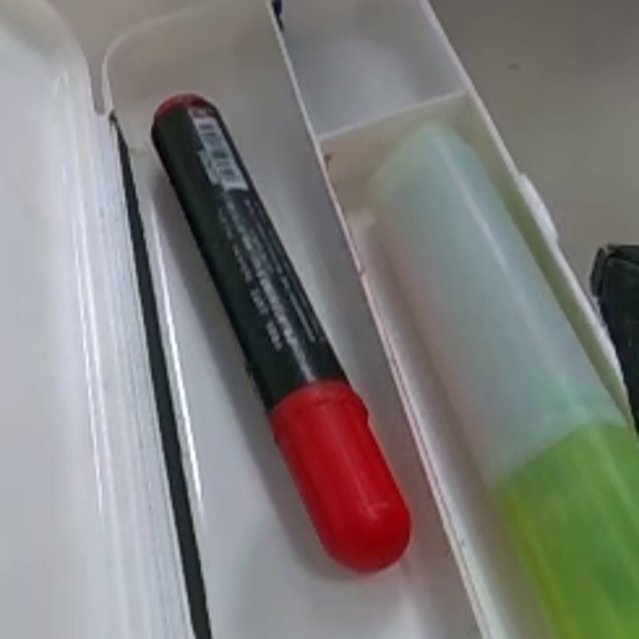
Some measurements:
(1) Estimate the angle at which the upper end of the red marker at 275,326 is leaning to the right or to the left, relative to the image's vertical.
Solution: 23 deg left
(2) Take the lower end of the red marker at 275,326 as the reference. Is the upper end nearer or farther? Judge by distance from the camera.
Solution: farther
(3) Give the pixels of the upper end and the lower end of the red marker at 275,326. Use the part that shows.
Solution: 178,95 and 377,570
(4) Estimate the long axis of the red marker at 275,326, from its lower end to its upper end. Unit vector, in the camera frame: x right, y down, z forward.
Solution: [-0.35, -0.77, 0.53]
